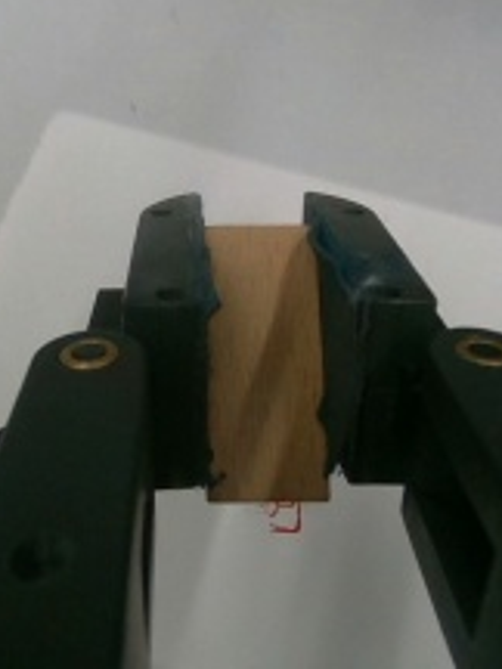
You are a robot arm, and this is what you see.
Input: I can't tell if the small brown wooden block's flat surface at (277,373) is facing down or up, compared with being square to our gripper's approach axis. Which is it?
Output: Up.
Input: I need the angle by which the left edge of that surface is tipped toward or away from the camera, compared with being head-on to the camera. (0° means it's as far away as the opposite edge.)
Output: Toward the camera by 6 degrees.
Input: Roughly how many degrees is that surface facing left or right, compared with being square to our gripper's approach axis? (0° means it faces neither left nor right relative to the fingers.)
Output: Right by 2 degrees.
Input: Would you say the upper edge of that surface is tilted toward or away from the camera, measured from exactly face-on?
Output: Away from the camera.
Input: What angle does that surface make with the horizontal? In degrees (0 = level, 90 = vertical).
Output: 2 degrees.
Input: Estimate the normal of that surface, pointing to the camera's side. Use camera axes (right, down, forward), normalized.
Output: (0.07, -0.21, -0.97)
